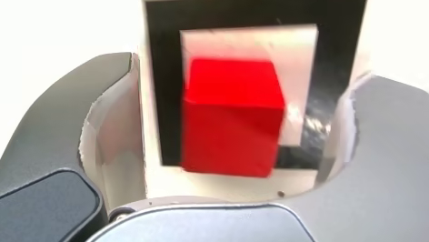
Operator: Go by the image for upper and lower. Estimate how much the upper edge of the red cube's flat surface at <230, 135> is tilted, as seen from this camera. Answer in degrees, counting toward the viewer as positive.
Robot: 41
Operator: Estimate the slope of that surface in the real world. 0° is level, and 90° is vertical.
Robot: 3°
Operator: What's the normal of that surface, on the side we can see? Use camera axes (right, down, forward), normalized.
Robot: x=-0.01, y=0.63, z=-0.78
